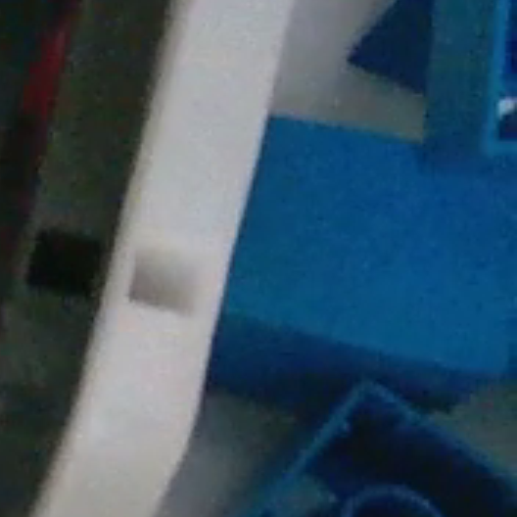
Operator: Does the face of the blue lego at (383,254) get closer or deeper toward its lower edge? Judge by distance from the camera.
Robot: closer
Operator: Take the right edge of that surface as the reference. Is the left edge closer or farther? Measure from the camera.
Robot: closer
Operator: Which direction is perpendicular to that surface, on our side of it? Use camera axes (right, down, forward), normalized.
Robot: [0.31, -0.37, -0.87]
